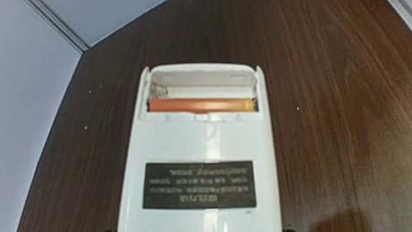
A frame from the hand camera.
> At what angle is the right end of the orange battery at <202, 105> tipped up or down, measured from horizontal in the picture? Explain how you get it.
Ends: right <255, 105>; left <149, 105>
Result: 0 degrees
